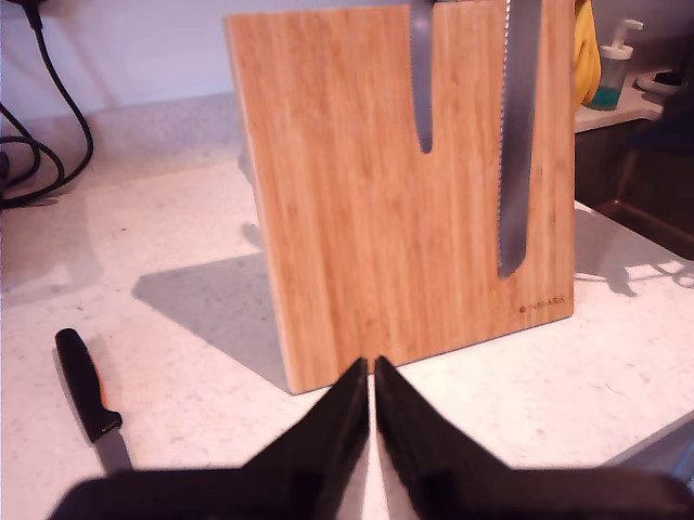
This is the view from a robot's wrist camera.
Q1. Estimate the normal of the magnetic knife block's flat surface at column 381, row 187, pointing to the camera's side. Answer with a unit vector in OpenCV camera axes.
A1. x=0.29, y=0.28, z=-0.92

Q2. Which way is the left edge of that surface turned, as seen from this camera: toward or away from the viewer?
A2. Toward the viewer.

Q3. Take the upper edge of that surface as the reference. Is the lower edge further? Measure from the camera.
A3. Yes.

